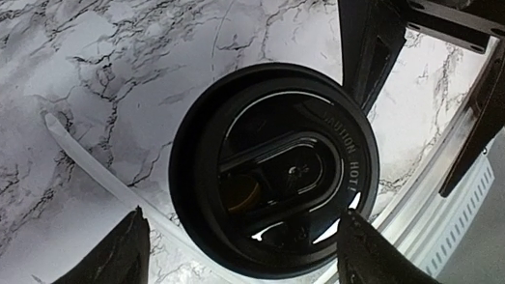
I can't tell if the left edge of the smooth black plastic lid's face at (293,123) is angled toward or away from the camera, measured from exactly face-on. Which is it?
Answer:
Toward
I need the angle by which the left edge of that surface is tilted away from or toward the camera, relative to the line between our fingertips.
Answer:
Toward by 13 deg
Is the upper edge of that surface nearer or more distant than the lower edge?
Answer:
More distant
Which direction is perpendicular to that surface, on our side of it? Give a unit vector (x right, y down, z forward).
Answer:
x=0.24, y=-0.10, z=-0.97
